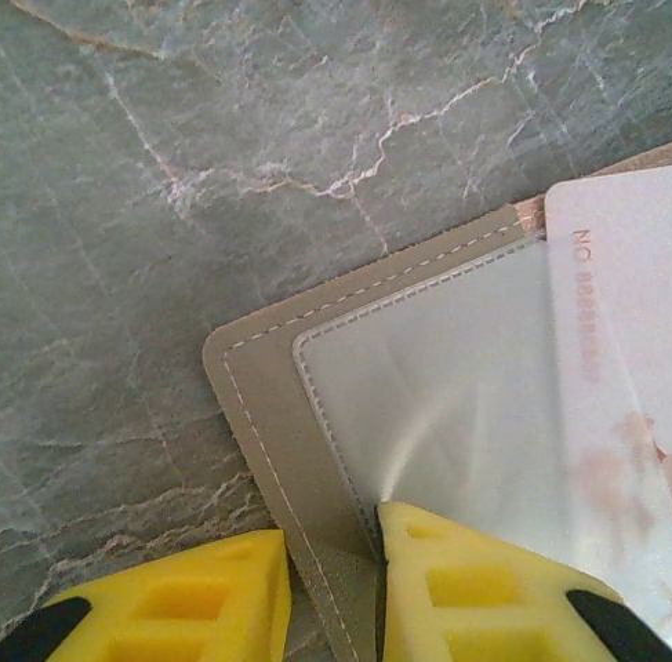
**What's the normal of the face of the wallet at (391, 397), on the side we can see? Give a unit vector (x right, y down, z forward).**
(0.19, 0.07, -0.98)

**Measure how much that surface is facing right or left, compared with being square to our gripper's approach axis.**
right by 11 degrees

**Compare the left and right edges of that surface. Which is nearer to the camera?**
left

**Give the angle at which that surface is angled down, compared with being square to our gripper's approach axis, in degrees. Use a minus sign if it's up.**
-21

